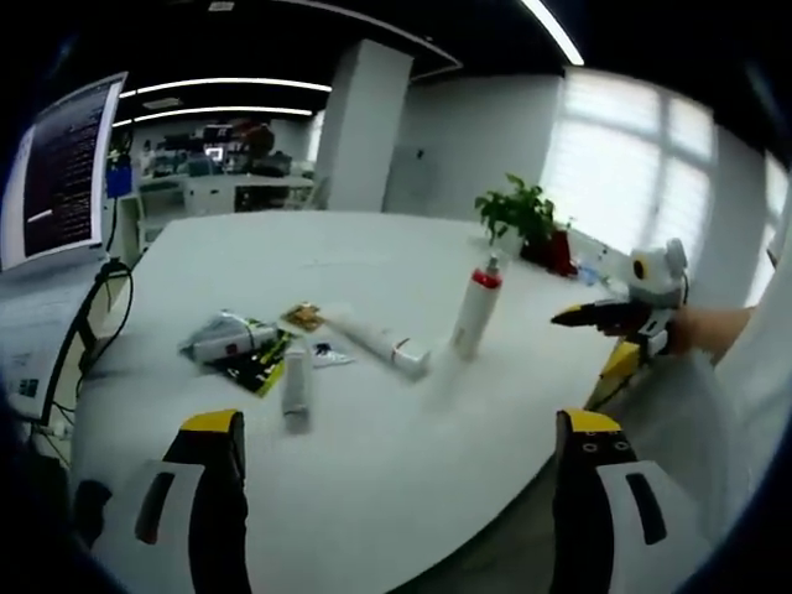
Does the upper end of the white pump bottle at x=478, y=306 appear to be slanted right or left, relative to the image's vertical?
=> right
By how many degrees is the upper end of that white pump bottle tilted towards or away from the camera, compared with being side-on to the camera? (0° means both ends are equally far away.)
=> towards by 23°
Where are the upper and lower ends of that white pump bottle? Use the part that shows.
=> x=495, y=256 and x=458, y=356
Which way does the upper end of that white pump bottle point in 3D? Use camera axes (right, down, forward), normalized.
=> x=0.20, y=-0.88, z=-0.42
